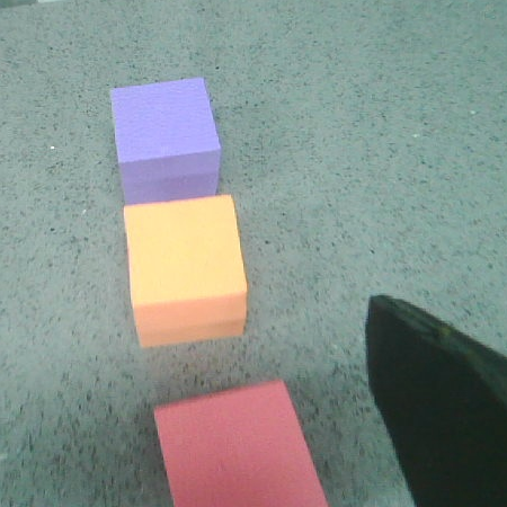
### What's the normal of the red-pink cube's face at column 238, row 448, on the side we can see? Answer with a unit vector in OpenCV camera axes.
[0.08, -0.46, -0.88]

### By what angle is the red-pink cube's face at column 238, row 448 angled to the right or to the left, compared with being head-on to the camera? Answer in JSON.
{"direction": "right", "degrees": 4}

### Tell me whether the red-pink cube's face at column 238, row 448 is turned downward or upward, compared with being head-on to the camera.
up

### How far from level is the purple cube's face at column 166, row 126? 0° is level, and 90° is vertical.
1 degree

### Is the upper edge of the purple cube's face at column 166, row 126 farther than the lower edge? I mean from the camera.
yes

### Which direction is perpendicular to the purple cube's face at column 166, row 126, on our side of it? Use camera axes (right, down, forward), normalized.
[0.10, -0.47, -0.88]

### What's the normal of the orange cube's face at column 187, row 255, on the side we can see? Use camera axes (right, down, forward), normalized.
[0.08, -0.47, -0.88]

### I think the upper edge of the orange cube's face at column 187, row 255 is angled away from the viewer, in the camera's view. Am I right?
yes

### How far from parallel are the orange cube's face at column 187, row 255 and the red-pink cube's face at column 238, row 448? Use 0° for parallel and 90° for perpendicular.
1 degree

